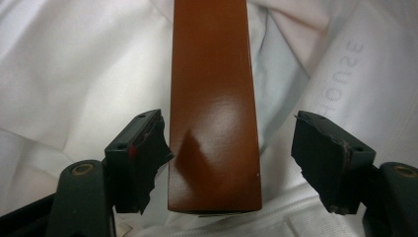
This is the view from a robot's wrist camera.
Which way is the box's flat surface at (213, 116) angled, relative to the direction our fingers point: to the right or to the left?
left
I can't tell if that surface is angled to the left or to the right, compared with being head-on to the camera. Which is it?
left
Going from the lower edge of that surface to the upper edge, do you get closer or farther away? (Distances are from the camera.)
farther away
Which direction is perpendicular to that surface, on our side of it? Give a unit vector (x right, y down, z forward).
[-0.18, -0.26, -0.95]
